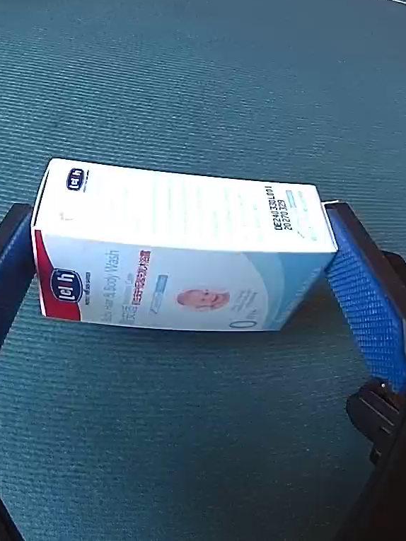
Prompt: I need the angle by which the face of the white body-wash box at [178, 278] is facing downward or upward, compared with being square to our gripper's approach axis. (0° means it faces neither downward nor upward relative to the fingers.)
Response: 15 degrees down

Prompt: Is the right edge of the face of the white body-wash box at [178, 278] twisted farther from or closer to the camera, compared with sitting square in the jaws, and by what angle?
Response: 2 degrees farther

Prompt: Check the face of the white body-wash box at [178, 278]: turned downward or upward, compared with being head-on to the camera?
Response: Down

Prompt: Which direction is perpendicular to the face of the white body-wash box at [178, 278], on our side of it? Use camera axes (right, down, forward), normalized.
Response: x=0.08, y=0.81, z=-0.59

